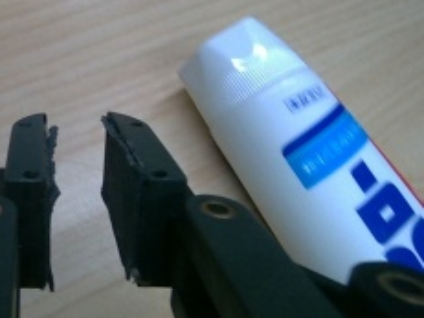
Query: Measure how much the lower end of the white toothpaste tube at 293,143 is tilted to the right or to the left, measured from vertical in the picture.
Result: To the right by 35°
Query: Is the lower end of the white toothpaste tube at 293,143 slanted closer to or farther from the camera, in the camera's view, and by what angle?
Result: Closer to the camera by 2°
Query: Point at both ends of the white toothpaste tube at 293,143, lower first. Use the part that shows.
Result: 388,278 and 217,34
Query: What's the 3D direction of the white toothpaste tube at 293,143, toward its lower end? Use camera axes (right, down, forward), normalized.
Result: (0.48, 0.87, -0.08)
